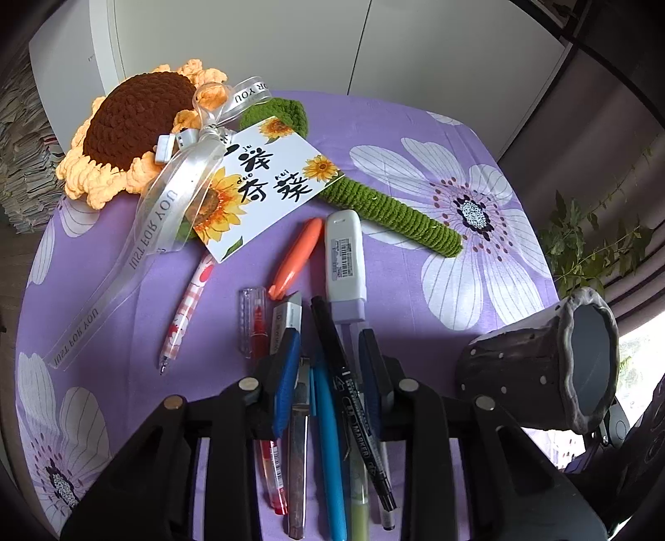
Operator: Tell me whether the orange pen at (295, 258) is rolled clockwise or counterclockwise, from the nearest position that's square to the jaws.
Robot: Clockwise.
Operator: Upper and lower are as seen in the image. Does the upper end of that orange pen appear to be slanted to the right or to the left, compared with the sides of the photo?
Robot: To the right.
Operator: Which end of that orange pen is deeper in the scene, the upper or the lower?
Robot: The upper end.
